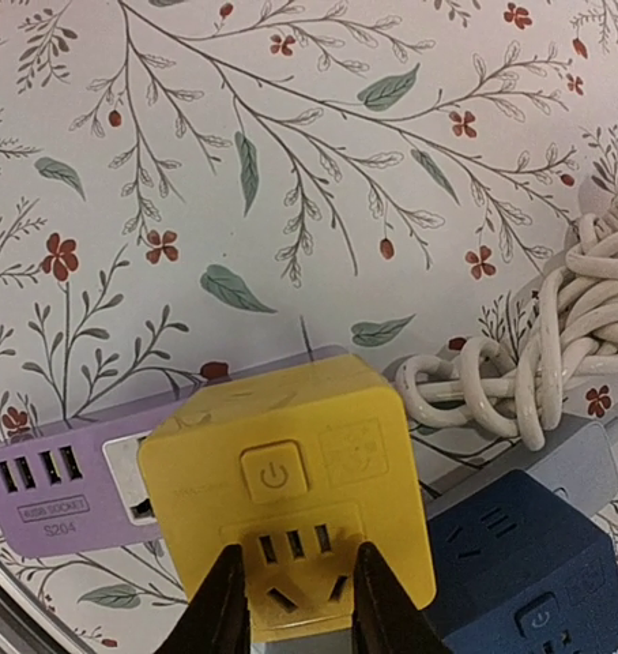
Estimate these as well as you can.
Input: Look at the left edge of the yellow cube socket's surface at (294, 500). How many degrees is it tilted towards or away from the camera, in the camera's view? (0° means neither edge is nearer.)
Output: 0 degrees
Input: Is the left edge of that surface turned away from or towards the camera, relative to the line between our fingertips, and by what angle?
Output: 0 degrees
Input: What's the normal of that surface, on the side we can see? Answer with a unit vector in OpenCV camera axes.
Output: (0.03, 0.03, -1.00)
